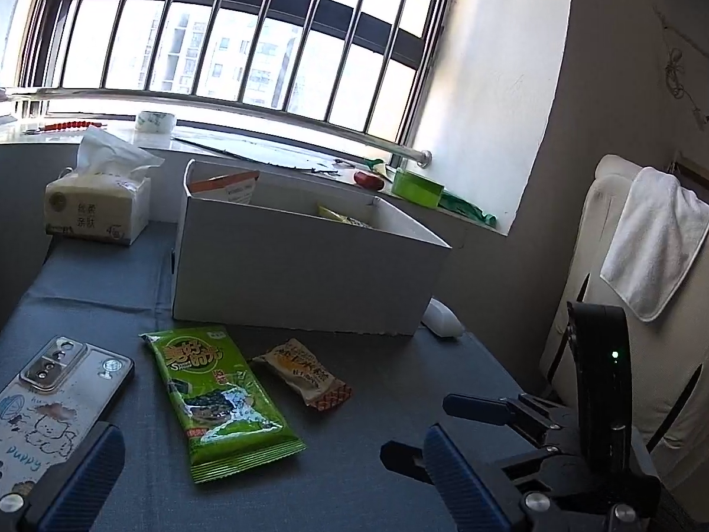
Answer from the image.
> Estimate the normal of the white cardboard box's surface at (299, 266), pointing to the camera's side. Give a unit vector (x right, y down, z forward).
x=0.40, y=0.44, z=-0.80
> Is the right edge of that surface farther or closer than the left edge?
Farther.
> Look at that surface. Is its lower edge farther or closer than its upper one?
Farther.
